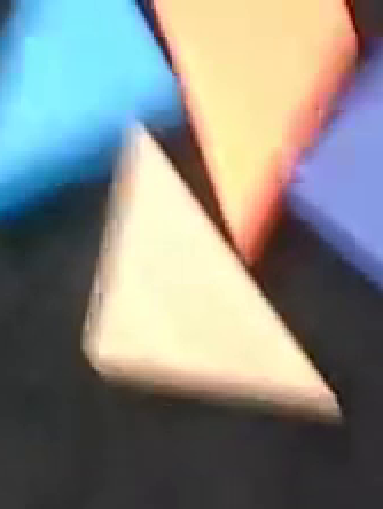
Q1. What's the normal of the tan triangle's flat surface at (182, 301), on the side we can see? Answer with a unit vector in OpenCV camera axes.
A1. (-0.07, -0.37, -0.93)

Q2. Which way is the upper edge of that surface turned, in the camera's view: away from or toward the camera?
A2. Away from the camera.

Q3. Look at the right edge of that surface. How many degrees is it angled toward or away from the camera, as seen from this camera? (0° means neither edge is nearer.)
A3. 5 degrees toward the camera.

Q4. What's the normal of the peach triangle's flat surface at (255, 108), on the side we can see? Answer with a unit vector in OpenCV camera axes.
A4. (-0.07, -0.38, -0.92)

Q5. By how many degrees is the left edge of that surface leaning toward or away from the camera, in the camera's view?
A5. 1 degree away from the camera.

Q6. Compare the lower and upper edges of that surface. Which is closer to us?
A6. The lower edge.

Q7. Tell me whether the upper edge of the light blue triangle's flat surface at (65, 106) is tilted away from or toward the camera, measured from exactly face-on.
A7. Away from the camera.

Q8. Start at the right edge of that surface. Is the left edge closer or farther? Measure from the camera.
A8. Farther.

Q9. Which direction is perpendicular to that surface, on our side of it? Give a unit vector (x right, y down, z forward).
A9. (-0.08, -0.44, -0.89)

